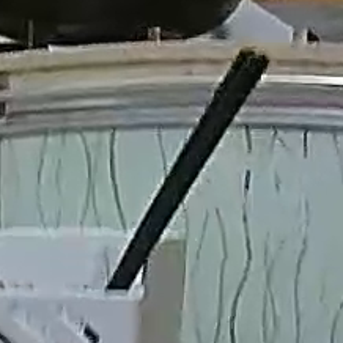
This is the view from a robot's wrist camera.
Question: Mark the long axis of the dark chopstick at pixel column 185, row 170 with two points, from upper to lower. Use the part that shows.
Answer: column 258, row 50 and column 114, row 293

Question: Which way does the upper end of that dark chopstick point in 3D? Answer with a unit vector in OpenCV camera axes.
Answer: x=0.46, y=-0.86, z=-0.24

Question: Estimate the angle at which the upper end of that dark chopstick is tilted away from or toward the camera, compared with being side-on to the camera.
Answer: 14 deg toward the camera

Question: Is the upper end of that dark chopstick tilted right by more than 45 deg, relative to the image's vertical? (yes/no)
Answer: no

